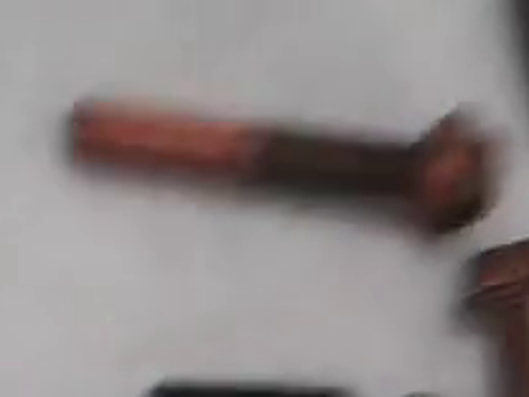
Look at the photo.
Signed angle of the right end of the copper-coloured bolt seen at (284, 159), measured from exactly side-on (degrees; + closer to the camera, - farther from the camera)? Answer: -4
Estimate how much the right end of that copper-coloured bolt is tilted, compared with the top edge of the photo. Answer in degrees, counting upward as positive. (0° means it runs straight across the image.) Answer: -8
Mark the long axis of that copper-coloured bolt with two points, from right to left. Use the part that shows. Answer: (495, 188) and (71, 129)
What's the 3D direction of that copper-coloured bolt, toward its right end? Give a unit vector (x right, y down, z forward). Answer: x=0.99, y=0.13, z=0.06
